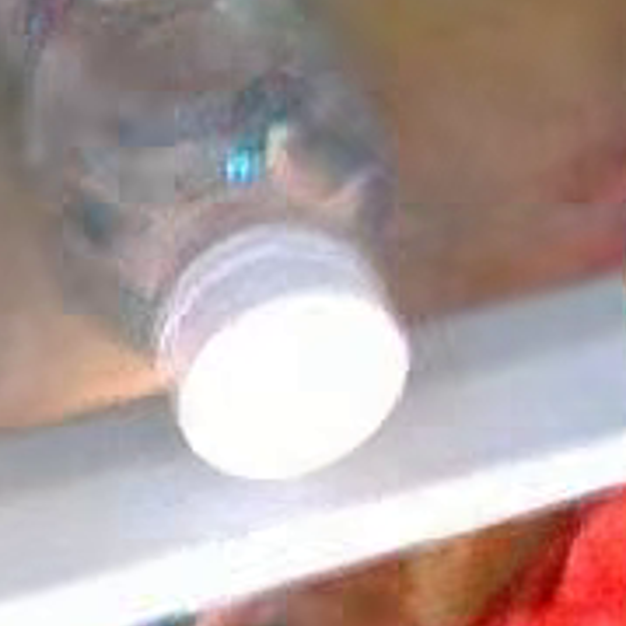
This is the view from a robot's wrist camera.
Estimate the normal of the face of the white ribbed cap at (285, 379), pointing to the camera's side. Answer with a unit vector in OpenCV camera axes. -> (0.27, 0.49, -0.83)
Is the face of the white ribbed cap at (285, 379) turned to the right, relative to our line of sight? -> yes
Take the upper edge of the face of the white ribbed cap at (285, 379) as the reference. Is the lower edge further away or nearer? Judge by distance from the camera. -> further away
